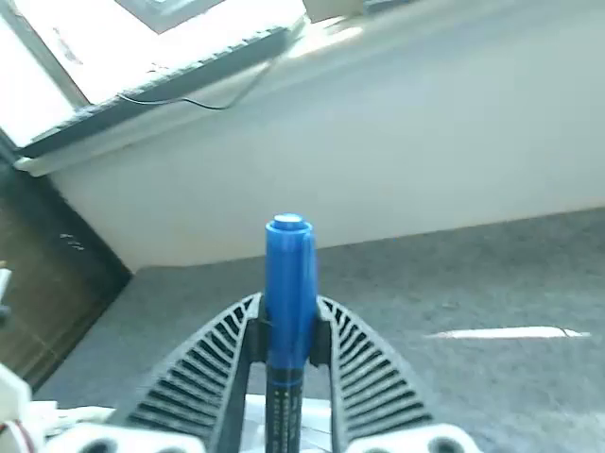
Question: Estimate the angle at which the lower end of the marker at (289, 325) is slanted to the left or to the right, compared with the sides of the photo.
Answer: Left by 4°

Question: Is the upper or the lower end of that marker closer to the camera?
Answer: Upper

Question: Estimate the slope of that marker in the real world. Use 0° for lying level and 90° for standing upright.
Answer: 54°

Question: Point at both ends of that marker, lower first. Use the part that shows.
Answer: (281, 452) and (296, 214)

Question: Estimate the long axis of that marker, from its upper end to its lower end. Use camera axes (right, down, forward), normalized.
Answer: (-0.07, 0.97, 0.22)

